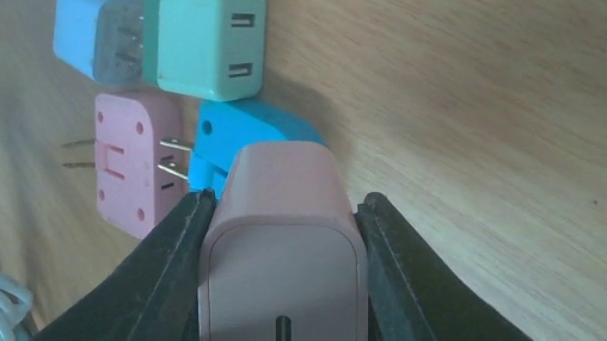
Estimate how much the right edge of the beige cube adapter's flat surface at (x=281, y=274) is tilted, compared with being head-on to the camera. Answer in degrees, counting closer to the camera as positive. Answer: 0
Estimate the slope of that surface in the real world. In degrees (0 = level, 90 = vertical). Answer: 42 degrees.
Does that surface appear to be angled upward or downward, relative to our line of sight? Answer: Down.
